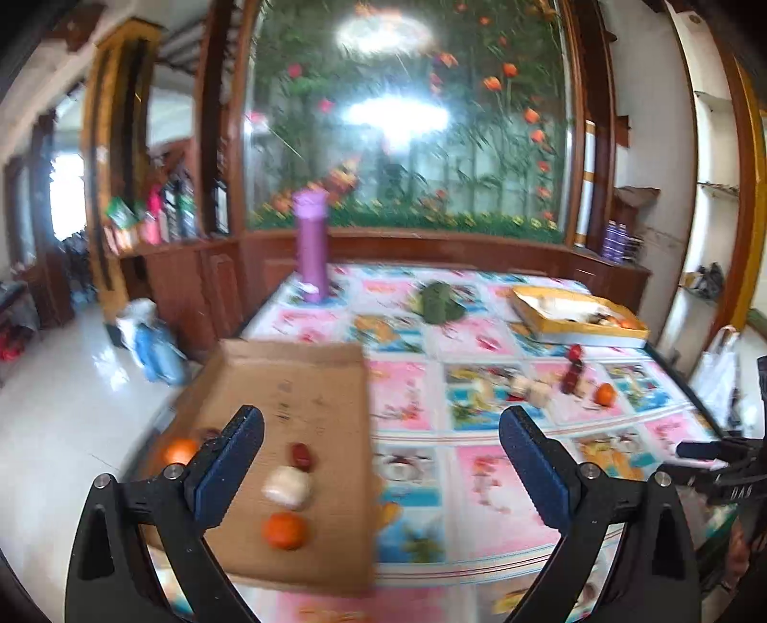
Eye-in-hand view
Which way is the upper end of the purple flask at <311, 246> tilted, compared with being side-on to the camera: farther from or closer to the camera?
Closer.

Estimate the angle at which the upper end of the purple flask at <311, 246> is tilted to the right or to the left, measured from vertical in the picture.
1 degree left.

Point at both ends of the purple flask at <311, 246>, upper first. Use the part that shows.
<311, 189> and <314, 303>

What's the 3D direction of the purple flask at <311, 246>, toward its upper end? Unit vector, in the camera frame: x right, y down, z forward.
[0.05, -0.90, -0.43]

